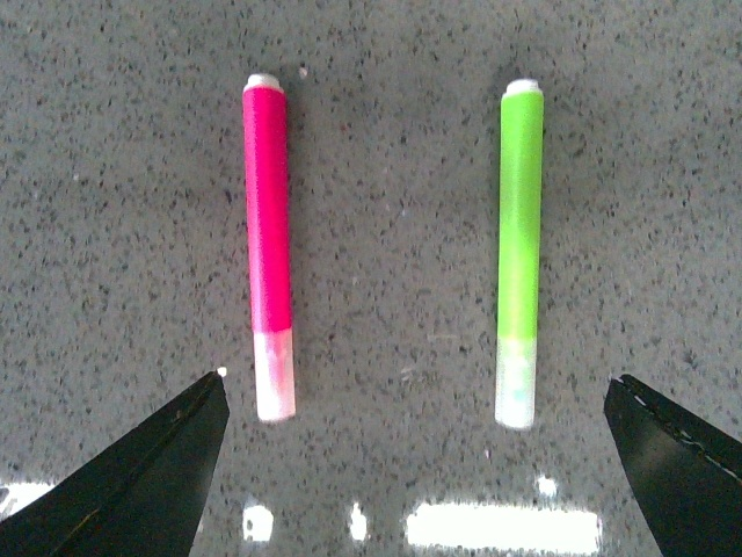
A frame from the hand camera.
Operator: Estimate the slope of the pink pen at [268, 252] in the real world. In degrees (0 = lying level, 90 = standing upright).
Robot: 0 degrees.
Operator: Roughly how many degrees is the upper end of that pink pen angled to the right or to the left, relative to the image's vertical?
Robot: 2 degrees left.
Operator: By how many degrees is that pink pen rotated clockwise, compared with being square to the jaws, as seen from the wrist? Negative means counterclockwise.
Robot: -3
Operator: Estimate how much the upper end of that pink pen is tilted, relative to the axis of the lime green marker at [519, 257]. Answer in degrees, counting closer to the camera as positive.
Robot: 0
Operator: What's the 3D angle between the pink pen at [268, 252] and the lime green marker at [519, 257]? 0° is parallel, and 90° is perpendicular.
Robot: 1 degree.
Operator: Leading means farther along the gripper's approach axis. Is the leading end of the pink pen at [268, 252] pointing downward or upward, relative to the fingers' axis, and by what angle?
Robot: 64 degrees up.
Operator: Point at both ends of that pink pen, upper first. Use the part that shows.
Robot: [262, 74] and [275, 420]
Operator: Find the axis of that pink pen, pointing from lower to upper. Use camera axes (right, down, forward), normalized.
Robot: (-0.02, -1.00, -0.05)
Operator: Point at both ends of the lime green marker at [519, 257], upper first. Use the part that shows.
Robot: [521, 79] and [515, 428]
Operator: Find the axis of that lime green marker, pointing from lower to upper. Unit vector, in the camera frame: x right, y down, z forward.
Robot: (0.00, -1.00, -0.04)
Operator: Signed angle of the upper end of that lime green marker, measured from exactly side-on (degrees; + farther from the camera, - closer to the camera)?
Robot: 0
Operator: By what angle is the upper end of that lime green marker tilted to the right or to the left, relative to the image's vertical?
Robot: 1 degree right.
